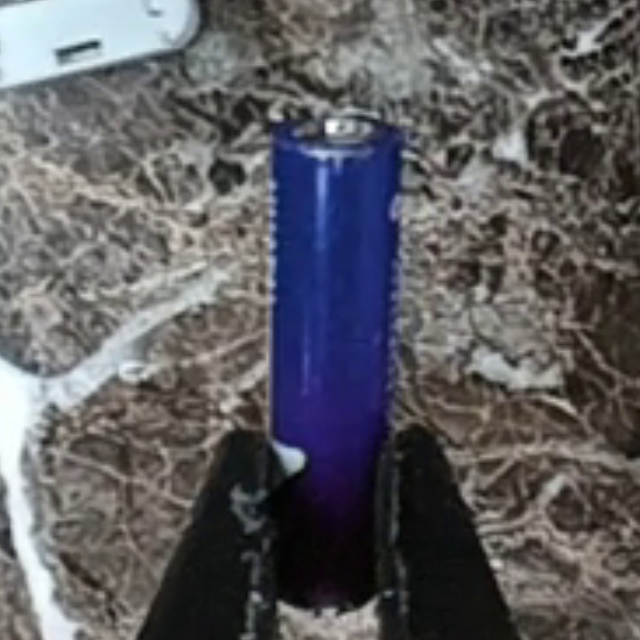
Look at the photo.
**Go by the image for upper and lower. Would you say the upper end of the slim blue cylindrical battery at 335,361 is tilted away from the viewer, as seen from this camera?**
no

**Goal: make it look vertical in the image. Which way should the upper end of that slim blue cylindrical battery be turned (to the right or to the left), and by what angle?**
turn it left by 1 degree

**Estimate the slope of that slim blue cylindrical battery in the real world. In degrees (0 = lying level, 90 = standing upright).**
9 degrees

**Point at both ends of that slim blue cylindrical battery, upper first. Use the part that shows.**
340,116 and 329,607

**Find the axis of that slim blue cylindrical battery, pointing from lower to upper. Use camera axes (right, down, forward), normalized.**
[0.02, -0.92, -0.39]

